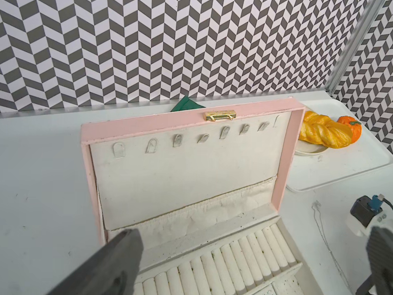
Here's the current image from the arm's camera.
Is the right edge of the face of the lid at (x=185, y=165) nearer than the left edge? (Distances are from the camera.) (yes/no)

no

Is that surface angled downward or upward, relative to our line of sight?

downward

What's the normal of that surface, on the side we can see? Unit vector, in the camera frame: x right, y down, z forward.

[0.32, 0.64, -0.70]

